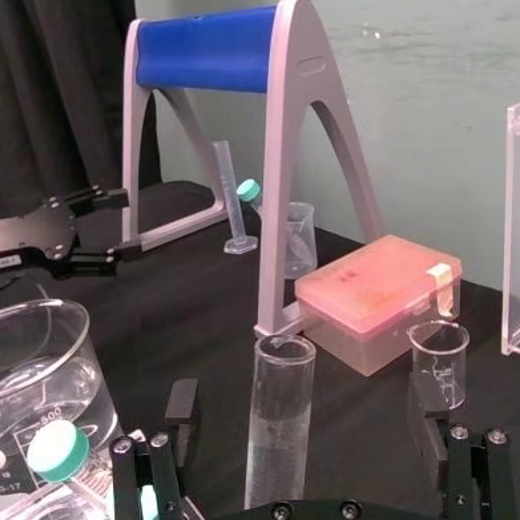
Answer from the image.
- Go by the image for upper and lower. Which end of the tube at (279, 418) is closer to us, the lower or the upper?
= The upper end
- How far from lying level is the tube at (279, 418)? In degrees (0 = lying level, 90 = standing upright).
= 74 degrees
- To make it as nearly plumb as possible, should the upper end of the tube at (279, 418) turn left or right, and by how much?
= Turn it left by 14 degrees
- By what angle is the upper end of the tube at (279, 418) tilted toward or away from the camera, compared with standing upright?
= Away from the camera by 7 degrees
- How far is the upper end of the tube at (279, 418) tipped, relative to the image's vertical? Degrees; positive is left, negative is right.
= -5
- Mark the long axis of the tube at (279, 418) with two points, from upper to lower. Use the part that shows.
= (287, 334) and (271, 511)
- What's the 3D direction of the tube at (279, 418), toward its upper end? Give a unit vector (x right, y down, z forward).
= [0.07, -0.94, -0.32]
